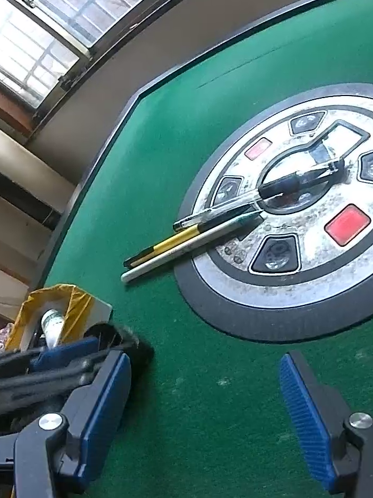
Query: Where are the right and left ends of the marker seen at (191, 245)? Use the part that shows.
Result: (261, 211) and (121, 279)
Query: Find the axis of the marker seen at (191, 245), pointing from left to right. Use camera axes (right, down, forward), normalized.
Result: (0.76, -0.37, -0.53)
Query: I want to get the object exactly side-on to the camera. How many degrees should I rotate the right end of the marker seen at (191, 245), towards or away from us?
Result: Turn it 33° away from us.
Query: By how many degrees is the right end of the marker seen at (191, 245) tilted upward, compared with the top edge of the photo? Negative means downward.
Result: 26
